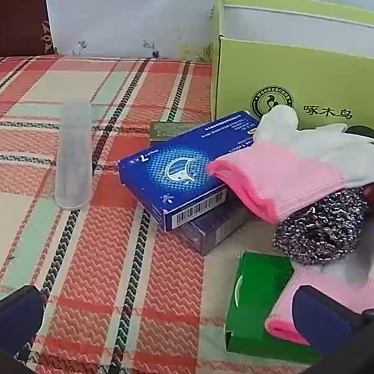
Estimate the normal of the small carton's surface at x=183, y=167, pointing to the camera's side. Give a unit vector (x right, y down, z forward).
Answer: [0.01, -0.72, -0.69]
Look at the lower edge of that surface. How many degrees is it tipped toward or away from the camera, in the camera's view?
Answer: 49 deg toward the camera
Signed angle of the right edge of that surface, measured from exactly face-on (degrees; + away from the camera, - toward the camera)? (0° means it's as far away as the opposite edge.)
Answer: 0
